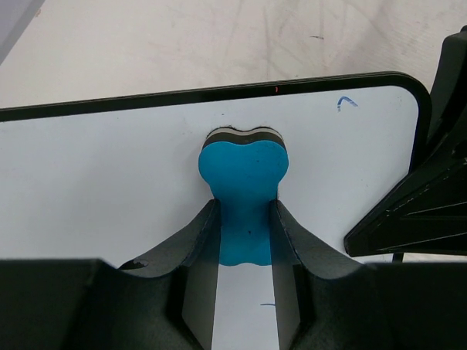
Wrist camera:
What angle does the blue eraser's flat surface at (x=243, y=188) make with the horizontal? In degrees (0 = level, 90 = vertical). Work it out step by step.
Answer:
Normal (right, down, forward): [-0.04, 0.44, -0.90]
Up: [-0.12, -0.12, -0.99]
Result: 33°.
